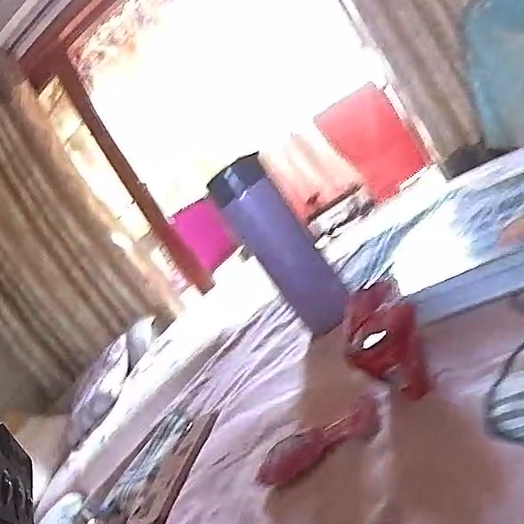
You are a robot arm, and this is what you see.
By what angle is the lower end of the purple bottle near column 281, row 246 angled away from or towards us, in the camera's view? Away by 5°
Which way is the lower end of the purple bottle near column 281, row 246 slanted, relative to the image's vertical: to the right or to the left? Right
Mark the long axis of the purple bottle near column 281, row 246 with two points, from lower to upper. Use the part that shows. column 339, row 324 and column 227, row 167
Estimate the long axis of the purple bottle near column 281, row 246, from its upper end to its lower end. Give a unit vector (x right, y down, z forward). x=0.62, y=0.78, z=0.09
